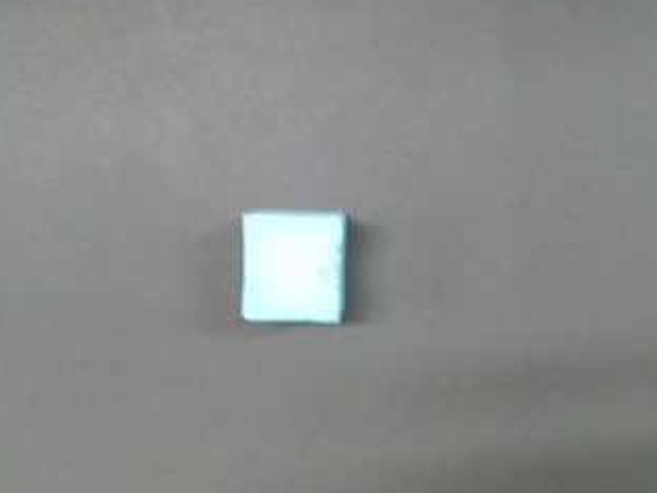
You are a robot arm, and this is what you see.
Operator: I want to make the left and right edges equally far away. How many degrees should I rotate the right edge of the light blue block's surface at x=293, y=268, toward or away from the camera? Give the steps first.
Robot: Normal (right, down, forward): x=-0.07, y=-0.07, z=-0.99
Result: turn it away from the camera by 6°
